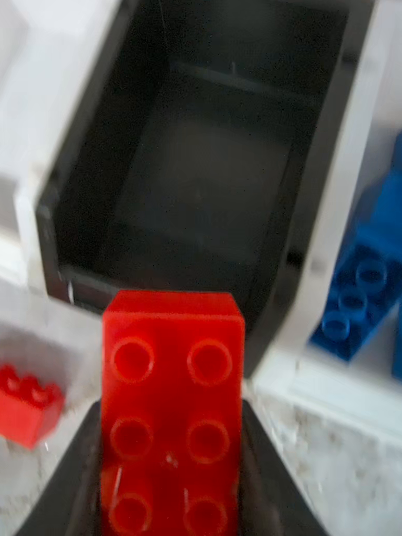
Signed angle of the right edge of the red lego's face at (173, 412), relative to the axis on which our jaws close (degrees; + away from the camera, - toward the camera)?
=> -2
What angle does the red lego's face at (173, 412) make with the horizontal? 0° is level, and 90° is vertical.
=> 12°
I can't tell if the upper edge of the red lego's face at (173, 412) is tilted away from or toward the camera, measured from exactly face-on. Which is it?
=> toward
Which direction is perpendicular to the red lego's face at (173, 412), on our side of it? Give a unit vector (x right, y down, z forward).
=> x=0.06, y=0.10, z=-0.99
